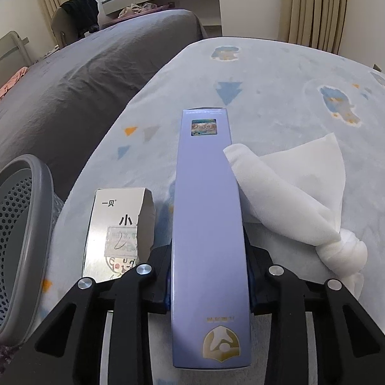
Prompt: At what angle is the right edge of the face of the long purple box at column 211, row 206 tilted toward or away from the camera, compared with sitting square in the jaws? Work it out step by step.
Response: Normal (right, down, forward): [-0.08, -0.50, -0.86]
Line between the fingertips: [1.00, 0.00, -0.08]
Result: toward by 1 deg

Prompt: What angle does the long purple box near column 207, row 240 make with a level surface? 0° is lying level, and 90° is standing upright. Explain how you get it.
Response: Ends: upper column 203, row 107; lower column 213, row 370
Axis, lower to upper (right, down, forward): [0.01, -0.86, 0.52]
Up: [-0.16, -0.49, -0.85]
Result: 1 deg

